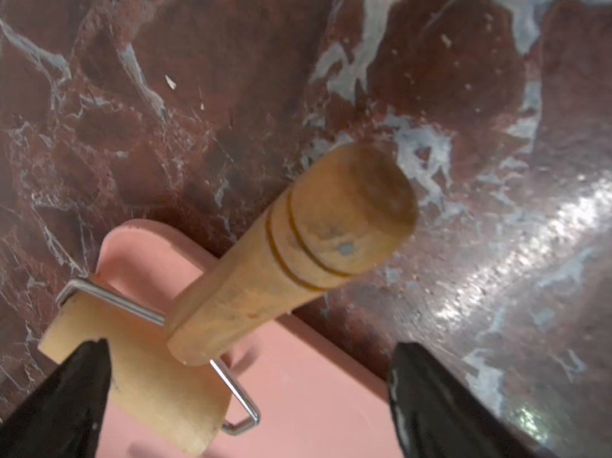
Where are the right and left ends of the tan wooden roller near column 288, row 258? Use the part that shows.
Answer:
column 400, row 170 and column 169, row 350
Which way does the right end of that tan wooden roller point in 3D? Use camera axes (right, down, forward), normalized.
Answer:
(0.61, -0.47, -0.64)
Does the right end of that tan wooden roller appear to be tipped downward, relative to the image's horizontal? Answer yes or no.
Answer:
no
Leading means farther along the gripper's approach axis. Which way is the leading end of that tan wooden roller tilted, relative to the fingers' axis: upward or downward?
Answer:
downward
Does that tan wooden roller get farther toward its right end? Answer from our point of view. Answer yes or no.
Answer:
no
